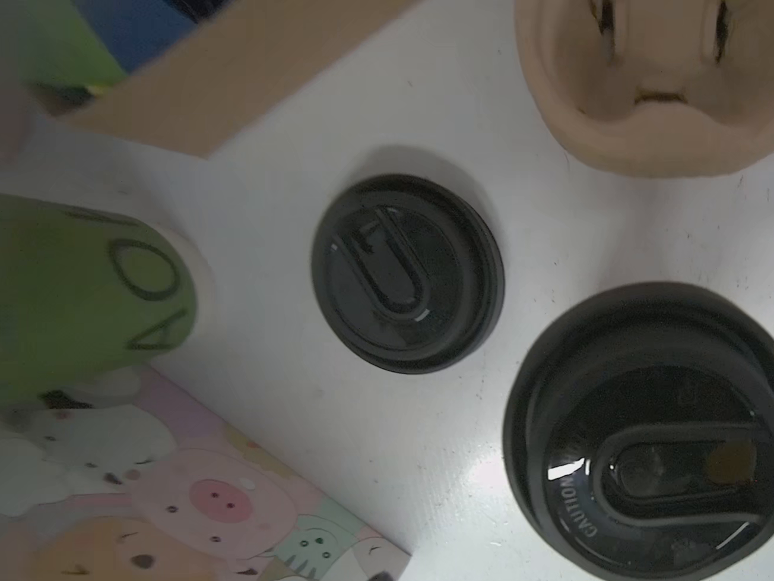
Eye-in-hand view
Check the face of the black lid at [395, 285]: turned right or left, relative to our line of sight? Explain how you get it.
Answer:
Normal (right, down, forward): [-0.38, 0.11, -0.92]
Result: Left
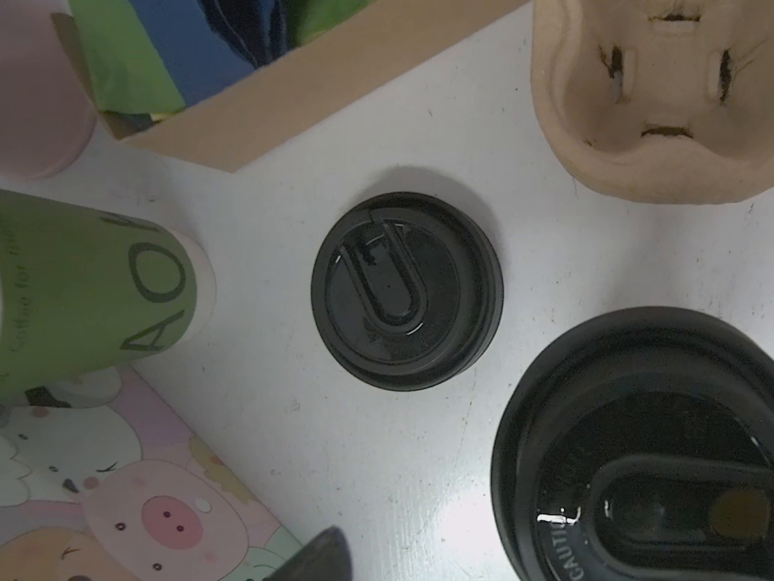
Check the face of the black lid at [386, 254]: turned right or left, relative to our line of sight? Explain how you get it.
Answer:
Normal (right, down, forward): [-0.36, 0.05, -0.93]
Result: Left
